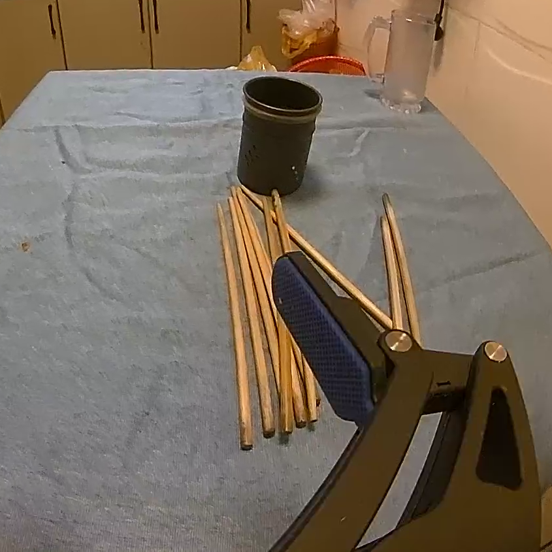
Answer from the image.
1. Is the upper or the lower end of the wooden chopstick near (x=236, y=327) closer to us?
the lower end
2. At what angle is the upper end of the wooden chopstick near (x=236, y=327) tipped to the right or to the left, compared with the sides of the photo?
to the left by 6°
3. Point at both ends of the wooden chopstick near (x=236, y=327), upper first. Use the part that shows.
(x=219, y=203) and (x=246, y=449)
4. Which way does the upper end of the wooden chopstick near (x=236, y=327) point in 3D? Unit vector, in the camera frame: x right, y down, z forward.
(-0.21, -0.76, 0.62)
